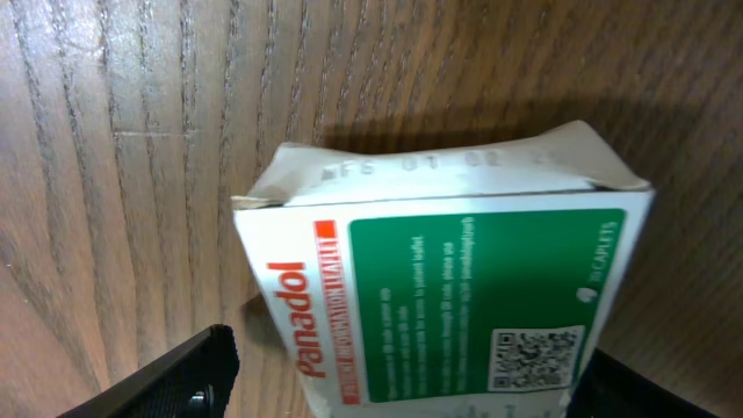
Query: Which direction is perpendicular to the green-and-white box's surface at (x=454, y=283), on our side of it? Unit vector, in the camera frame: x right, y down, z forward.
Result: [-0.07, 0.50, -0.87]
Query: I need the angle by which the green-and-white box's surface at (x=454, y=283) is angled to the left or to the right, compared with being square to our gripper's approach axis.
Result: 3 deg left
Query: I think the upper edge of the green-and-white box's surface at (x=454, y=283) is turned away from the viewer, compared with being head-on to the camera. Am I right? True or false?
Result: false
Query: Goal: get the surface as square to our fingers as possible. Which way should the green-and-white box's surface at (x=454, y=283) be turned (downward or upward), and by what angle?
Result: turn it 4 deg up
